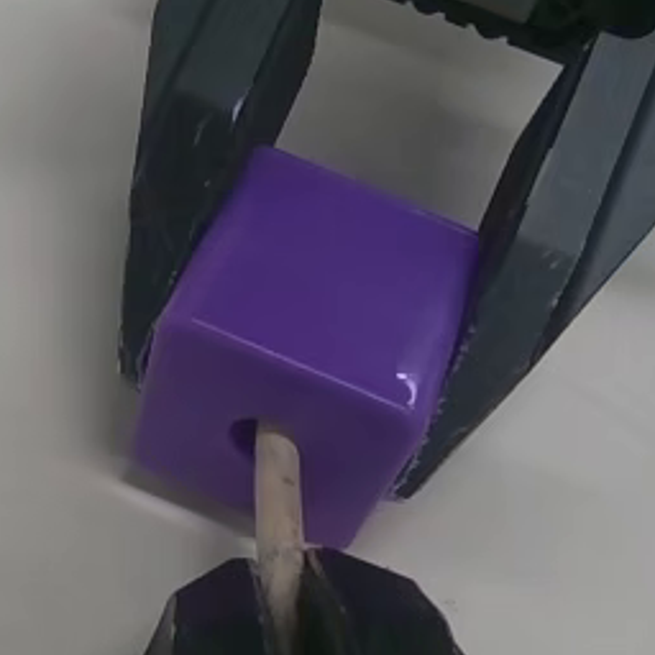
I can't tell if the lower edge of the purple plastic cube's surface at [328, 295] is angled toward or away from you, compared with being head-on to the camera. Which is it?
Toward.
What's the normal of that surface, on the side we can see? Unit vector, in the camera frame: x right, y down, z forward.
(0.24, -0.63, -0.74)
